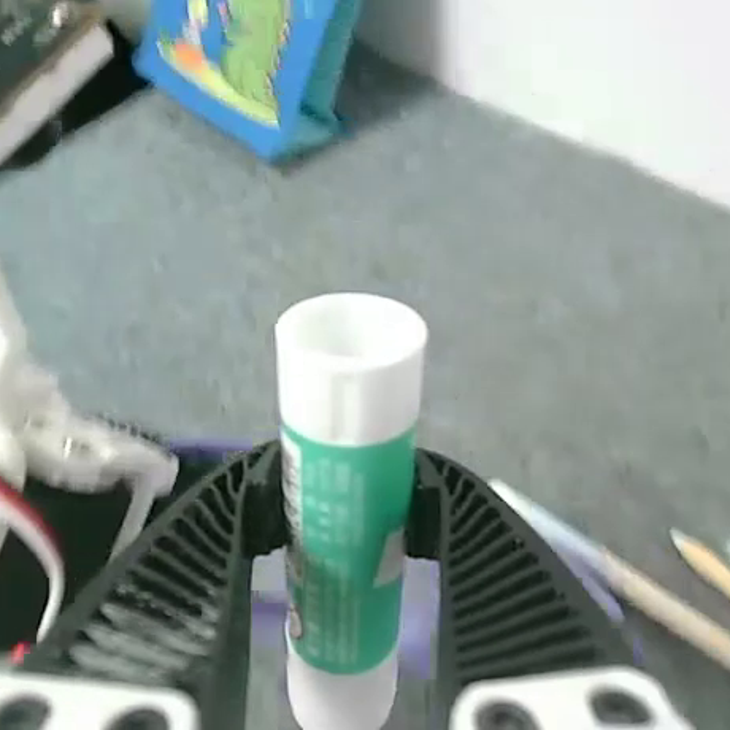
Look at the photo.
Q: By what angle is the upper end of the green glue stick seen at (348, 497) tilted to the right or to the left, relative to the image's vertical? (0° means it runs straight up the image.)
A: 2 degrees to the right
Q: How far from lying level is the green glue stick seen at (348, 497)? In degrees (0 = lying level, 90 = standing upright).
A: 67 degrees
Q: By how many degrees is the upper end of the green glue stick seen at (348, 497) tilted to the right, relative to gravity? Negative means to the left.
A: 16
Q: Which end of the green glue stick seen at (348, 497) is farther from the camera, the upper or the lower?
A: The lower end
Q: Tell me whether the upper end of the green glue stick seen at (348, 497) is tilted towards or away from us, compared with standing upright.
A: Away from us
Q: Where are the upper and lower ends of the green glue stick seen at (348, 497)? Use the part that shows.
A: (354, 293) and (341, 729)
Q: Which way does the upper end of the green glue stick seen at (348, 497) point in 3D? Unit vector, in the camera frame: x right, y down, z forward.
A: (0.03, -0.88, -0.48)
